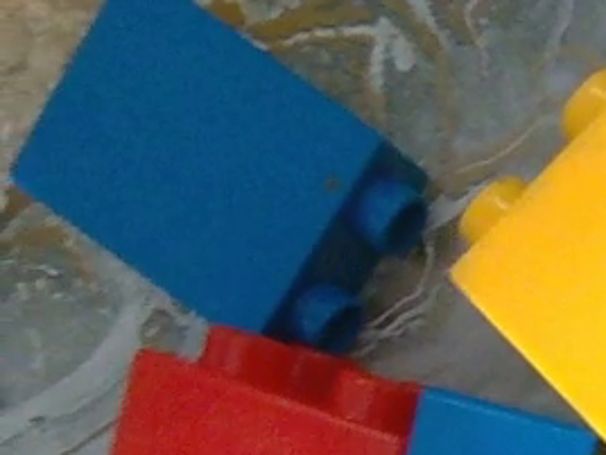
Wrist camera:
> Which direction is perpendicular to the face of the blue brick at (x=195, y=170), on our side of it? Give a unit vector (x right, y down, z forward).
(-0.48, -0.21, -0.85)
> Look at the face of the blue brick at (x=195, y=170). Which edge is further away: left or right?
the left edge
